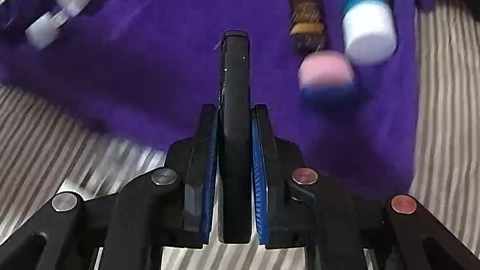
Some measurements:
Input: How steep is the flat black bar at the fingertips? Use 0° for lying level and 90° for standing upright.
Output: 15°
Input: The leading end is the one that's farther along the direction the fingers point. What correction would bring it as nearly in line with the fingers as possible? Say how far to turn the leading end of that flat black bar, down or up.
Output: turn it 50° down
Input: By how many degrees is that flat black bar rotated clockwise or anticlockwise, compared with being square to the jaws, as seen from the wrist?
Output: 2° anticlockwise
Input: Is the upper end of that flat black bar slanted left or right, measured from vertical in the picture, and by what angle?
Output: 1° left
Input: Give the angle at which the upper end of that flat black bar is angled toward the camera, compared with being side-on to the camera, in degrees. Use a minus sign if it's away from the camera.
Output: -7
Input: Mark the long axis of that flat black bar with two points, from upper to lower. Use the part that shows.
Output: (233, 31) and (238, 244)
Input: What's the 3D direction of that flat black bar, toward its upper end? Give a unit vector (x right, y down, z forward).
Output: (-0.03, -0.99, 0.12)
